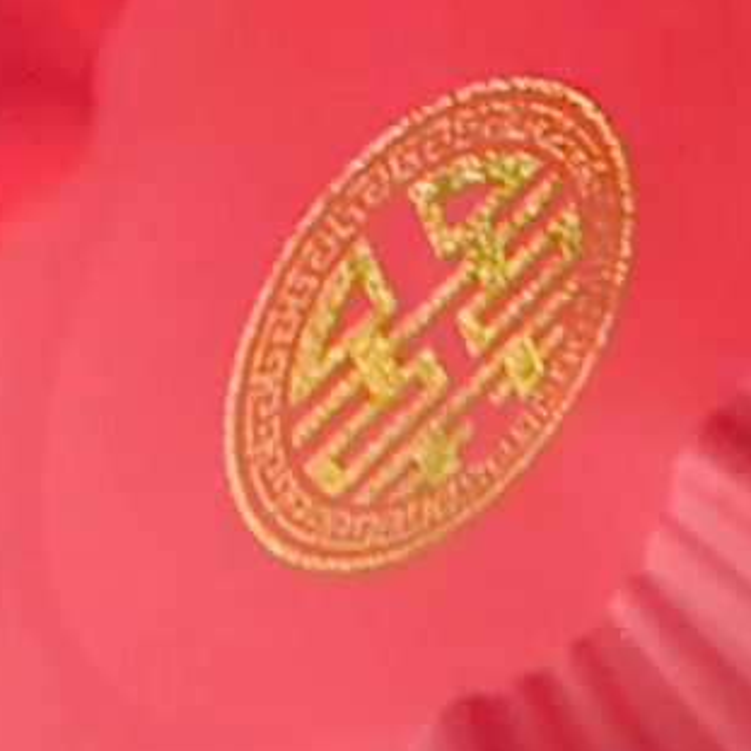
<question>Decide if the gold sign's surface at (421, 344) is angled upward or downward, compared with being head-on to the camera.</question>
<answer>downward</answer>
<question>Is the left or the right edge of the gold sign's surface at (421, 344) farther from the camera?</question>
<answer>the right edge</answer>
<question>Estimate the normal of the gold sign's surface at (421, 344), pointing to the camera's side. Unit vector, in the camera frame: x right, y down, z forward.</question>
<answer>[0.61, 0.54, -0.58]</answer>
